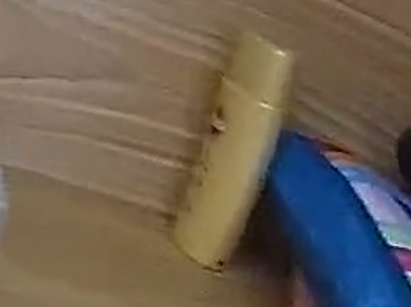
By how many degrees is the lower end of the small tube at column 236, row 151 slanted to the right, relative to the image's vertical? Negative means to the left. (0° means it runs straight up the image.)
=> -18
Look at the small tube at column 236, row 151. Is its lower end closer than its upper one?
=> no
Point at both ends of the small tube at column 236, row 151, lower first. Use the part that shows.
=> column 197, row 265 and column 270, row 36
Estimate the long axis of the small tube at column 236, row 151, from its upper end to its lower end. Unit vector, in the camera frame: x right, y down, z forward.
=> x=-0.33, y=0.92, z=0.21
